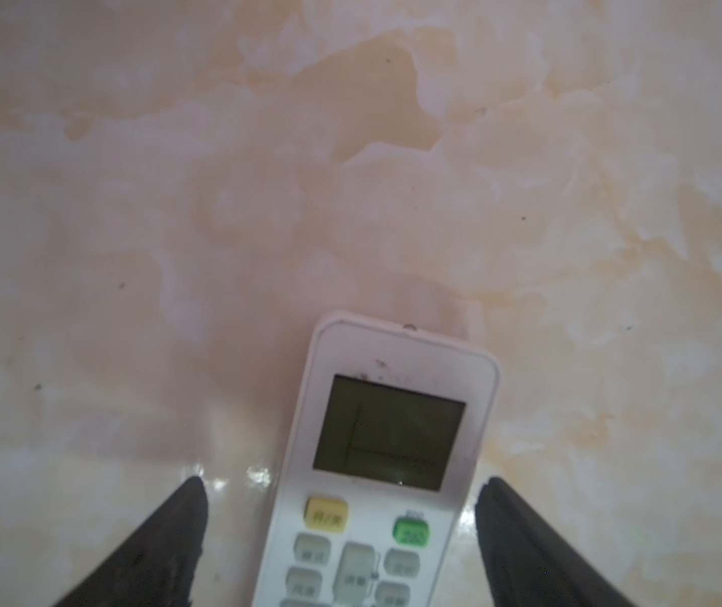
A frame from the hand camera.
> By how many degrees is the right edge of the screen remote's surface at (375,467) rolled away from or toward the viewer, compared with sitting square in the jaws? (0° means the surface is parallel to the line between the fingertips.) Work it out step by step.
Normal (right, down, forward): [0.18, 0.17, -0.97]
Line between the fingertips: [1.00, 0.00, 0.07]
Result: away by 7 degrees
